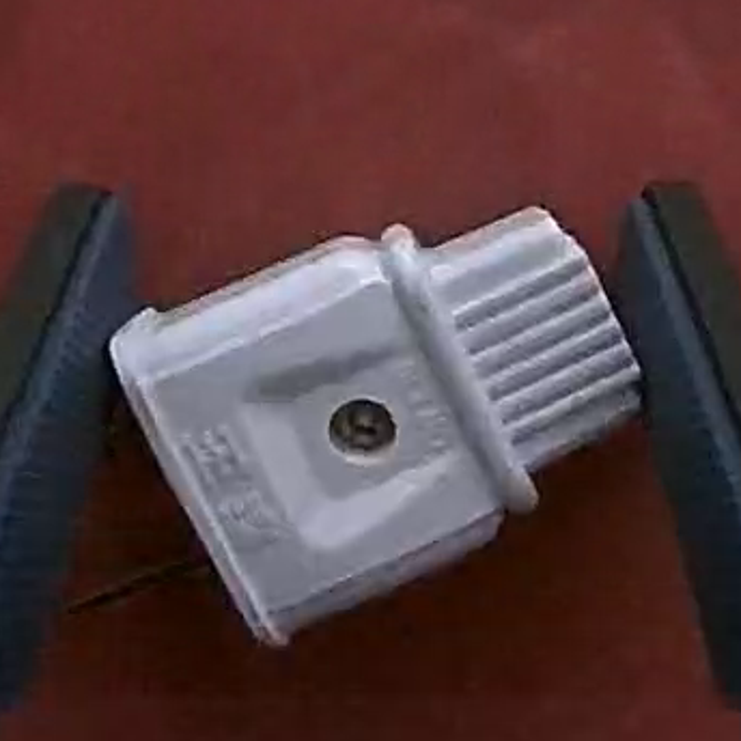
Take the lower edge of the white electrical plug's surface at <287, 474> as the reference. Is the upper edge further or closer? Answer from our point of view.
Closer
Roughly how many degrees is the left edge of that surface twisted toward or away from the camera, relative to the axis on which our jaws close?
Toward by 6 degrees
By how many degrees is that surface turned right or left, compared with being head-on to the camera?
Right by 3 degrees
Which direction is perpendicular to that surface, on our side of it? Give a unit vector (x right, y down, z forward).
[0.11, 0.12, -0.99]
